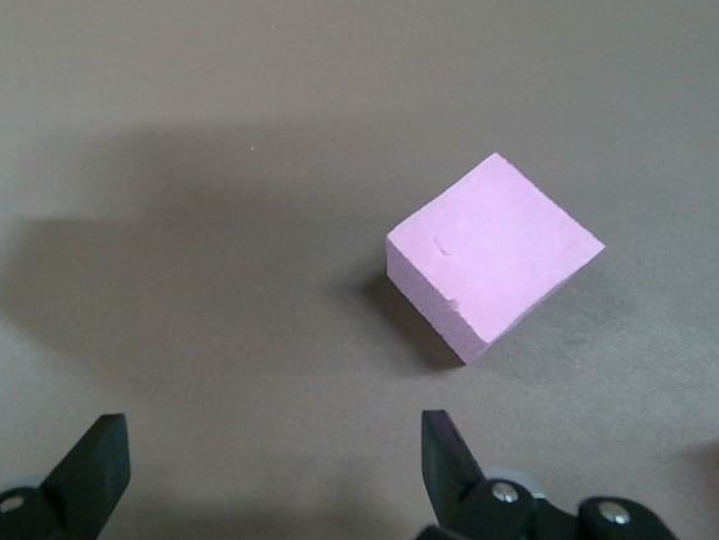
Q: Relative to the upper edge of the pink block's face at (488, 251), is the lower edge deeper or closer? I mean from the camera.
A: Closer
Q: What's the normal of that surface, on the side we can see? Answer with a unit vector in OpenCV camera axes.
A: (-0.07, -0.30, -0.95)
